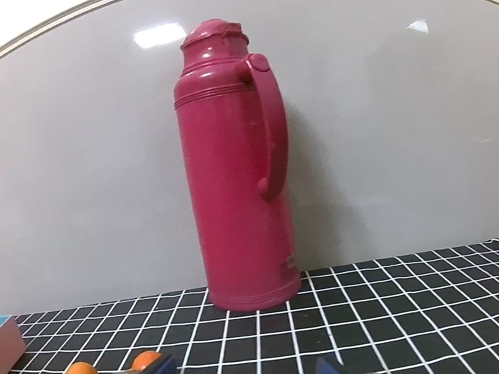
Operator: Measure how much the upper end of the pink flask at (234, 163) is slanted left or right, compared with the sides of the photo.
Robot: left by 6 degrees
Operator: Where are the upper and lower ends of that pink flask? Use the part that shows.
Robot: (218, 18) and (251, 311)
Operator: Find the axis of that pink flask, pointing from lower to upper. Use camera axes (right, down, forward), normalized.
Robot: (-0.10, -0.99, -0.10)
